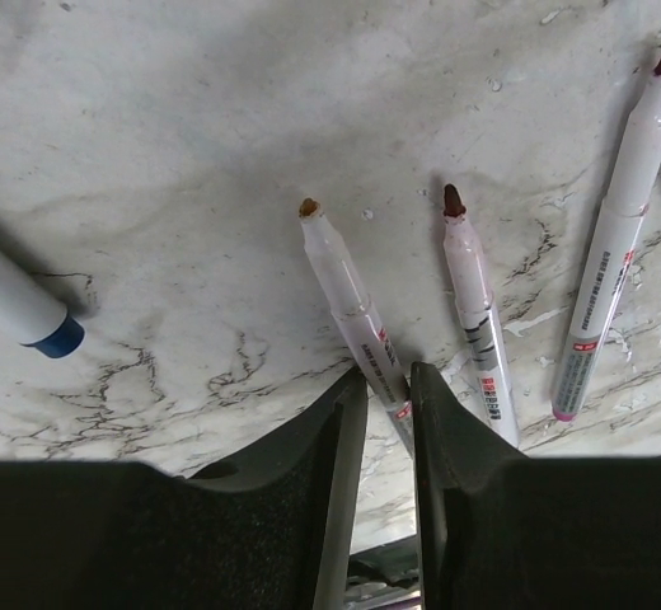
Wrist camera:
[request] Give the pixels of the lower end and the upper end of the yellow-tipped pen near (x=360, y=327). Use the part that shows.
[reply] (x=420, y=452) and (x=301, y=200)
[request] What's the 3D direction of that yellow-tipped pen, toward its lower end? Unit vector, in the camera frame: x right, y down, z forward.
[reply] (0.33, 0.64, 0.69)
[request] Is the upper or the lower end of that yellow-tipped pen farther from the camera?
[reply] lower
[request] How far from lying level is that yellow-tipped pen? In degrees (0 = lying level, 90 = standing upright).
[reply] 4°
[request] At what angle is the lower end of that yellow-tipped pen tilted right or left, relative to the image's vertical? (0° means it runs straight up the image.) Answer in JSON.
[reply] {"direction": "right", "degrees": 25}
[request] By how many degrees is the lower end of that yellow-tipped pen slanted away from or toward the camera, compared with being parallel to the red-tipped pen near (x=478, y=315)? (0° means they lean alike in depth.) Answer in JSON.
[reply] {"direction": "none", "degrees": 0}
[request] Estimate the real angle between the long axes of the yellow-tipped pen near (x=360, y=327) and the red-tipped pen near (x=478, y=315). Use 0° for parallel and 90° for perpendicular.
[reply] 2°
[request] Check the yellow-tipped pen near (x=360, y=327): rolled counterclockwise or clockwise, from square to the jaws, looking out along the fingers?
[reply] counterclockwise
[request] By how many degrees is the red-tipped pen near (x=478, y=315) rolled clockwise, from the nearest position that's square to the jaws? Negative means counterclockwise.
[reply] -14
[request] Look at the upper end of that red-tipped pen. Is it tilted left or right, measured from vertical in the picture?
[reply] left
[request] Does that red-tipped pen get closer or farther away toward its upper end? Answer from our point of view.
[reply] closer
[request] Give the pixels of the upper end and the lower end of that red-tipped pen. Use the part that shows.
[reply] (x=448, y=183) and (x=508, y=449)
